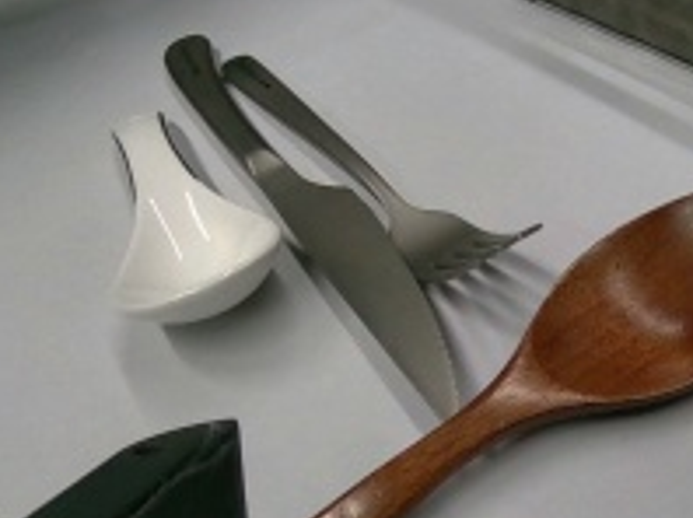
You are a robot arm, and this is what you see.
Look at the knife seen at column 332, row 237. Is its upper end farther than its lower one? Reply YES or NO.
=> YES
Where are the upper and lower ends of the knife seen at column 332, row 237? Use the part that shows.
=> column 166, row 50 and column 473, row 395
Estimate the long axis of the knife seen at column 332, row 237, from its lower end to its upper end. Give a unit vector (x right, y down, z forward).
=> [-0.40, -0.47, 0.79]
